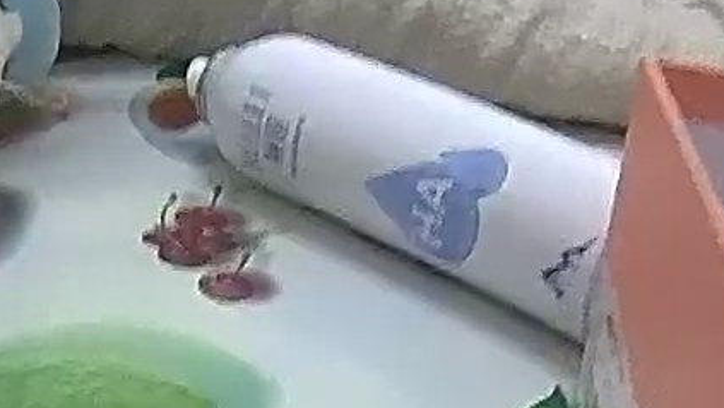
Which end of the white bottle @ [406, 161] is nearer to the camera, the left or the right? right
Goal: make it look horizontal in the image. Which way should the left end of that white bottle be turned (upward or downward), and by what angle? turn it 26 deg down
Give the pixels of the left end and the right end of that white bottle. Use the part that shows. [192, 66] and [614, 269]
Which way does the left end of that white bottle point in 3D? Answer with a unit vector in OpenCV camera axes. [-0.74, -0.38, 0.55]
